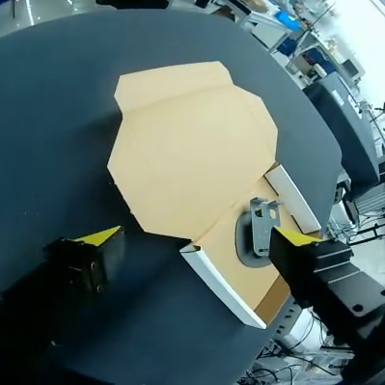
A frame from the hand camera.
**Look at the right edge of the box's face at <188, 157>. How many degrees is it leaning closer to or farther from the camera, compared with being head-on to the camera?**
Farther by 34°

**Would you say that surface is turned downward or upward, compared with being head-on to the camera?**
Up

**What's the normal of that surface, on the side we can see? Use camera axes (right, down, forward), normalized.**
[0.55, -0.15, -0.83]

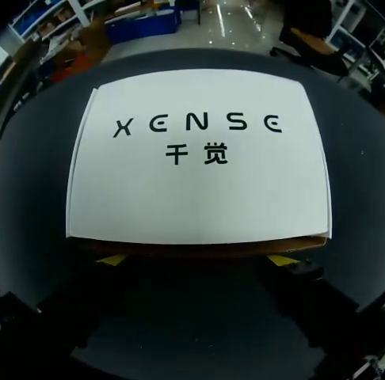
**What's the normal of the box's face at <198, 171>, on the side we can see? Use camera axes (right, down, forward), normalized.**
[-0.03, -0.19, -0.98]

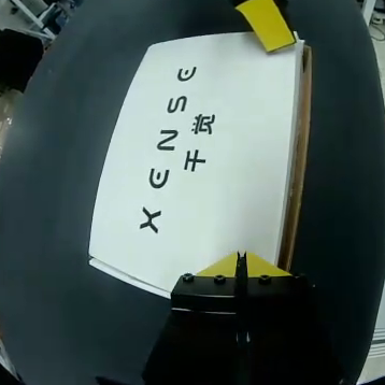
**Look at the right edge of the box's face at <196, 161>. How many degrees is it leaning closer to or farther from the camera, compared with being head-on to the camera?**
Closer by 27°

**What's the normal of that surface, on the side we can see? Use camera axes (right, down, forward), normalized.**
[-0.45, -0.17, -0.88]

